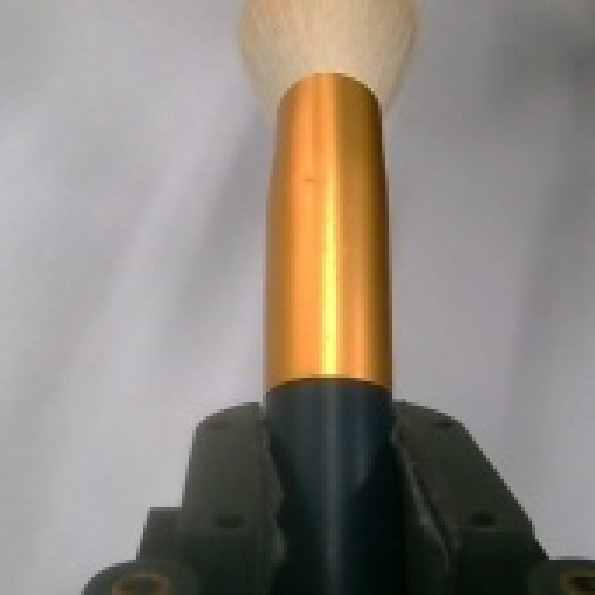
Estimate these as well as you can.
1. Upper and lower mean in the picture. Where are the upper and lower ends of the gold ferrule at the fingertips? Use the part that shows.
column 329, row 75 and column 325, row 387
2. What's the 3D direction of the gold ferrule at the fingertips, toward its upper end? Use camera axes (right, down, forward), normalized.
[0.02, -0.89, 0.46]
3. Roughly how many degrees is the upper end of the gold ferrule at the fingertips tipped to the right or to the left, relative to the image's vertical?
Right by 1°.
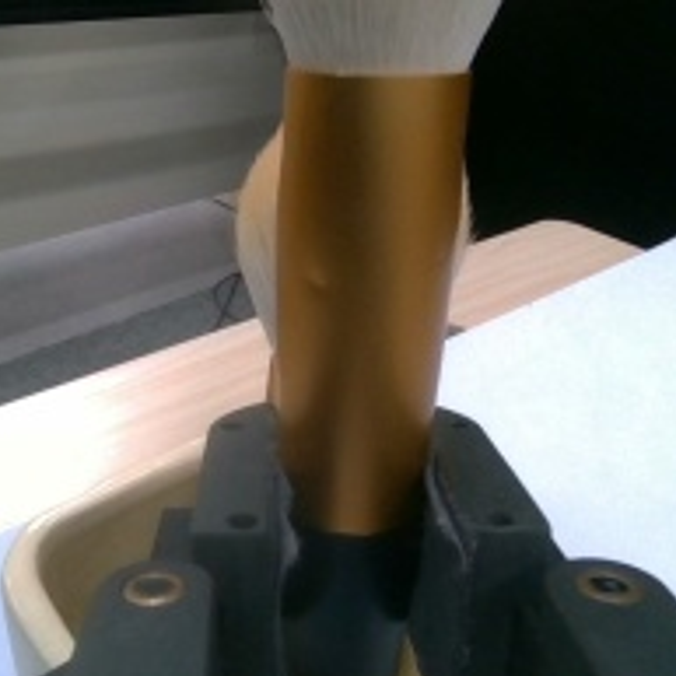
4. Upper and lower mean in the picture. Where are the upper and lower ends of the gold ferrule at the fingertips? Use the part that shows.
column 383, row 73 and column 343, row 533
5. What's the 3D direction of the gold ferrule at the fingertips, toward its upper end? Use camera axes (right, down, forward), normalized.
[0.07, -0.97, -0.25]
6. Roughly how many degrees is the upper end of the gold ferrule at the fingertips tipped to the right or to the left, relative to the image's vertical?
Right by 5°.
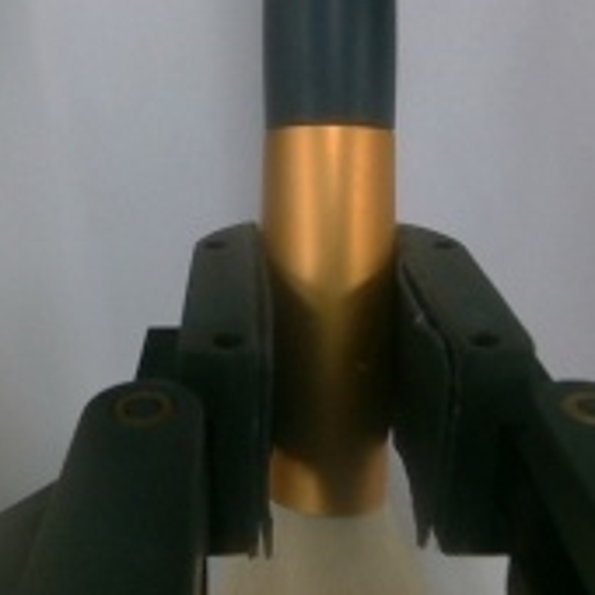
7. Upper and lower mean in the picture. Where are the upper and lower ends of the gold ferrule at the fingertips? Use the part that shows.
column 335, row 126 and column 330, row 513
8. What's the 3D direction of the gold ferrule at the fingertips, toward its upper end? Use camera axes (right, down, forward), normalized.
[0.01, -0.99, -0.13]
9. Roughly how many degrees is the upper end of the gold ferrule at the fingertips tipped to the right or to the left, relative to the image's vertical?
Right by 1°.
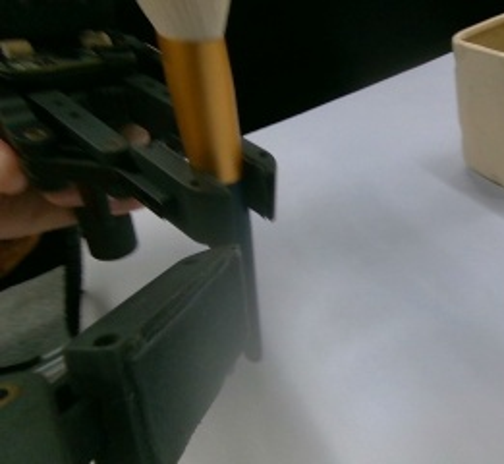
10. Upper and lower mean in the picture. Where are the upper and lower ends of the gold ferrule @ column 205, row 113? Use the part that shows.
column 188, row 35 and column 220, row 184
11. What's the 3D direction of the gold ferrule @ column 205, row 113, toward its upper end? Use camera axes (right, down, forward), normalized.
[-0.13, -0.78, -0.61]
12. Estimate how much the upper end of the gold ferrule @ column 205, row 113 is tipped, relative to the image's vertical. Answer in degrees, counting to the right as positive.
-12
